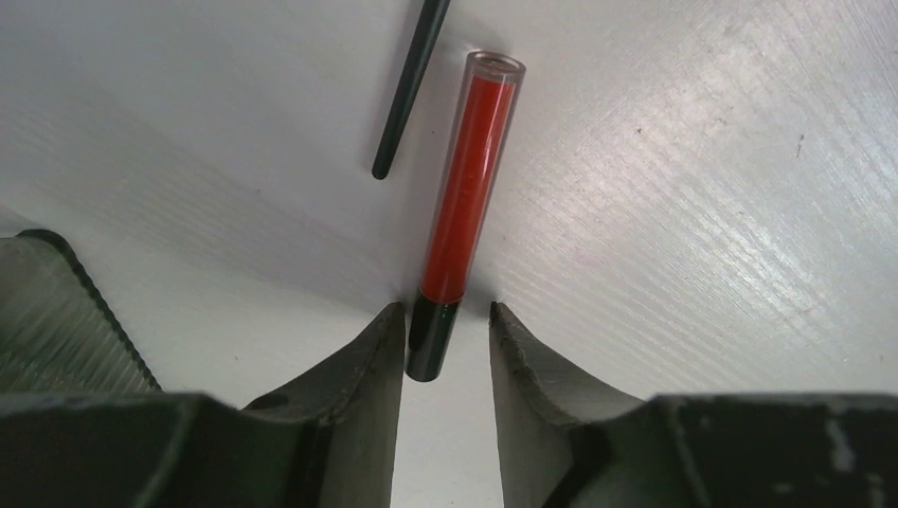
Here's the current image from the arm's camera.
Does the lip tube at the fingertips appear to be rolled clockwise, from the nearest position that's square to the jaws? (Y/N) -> Y
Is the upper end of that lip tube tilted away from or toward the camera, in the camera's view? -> Toward
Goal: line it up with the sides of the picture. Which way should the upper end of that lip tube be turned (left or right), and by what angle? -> Turn it 14° left
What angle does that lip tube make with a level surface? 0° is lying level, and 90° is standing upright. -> 2°
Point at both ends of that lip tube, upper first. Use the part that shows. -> 501,54 and 418,380
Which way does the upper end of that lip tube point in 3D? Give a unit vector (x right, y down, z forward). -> [0.20, -0.79, -0.58]
